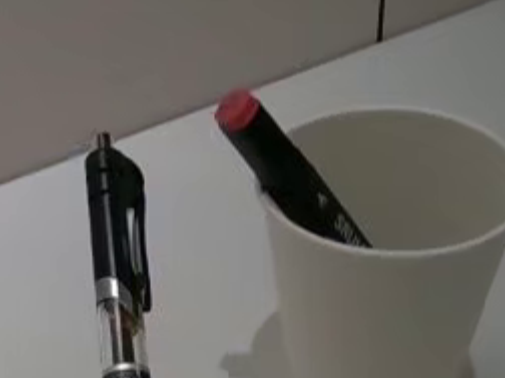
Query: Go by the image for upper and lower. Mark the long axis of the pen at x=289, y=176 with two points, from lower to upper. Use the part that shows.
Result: x=358, y=255 and x=222, y=99
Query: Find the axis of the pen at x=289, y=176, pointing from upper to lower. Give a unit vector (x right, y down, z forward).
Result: x=0.55, y=0.61, z=0.58
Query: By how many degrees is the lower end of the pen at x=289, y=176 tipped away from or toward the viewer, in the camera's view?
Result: away by 37 degrees
